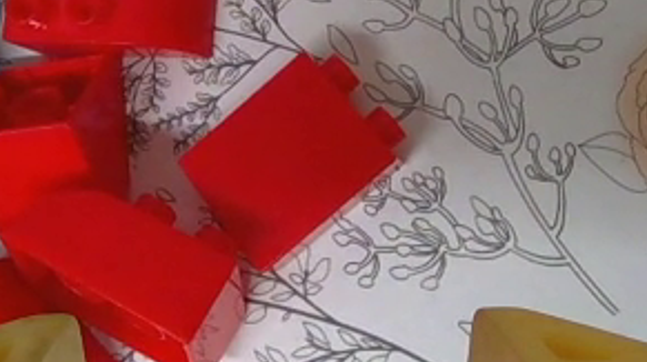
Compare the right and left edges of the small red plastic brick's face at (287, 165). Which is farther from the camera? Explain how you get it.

Normal (right, down, forward): [-0.18, -0.05, -0.98]
Result: Left.

